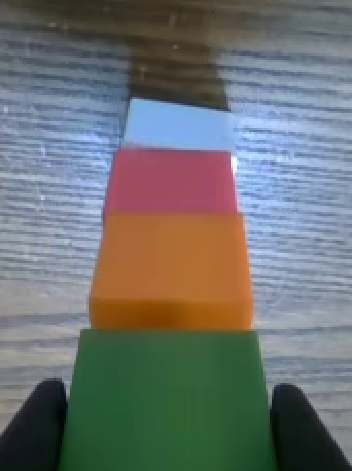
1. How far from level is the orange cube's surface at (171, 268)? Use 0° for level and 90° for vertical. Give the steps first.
Normal (right, down, forward): (0.03, -0.81, -0.58)
Up: (-0.01, 0.54, -0.84)
Result: 87 degrees
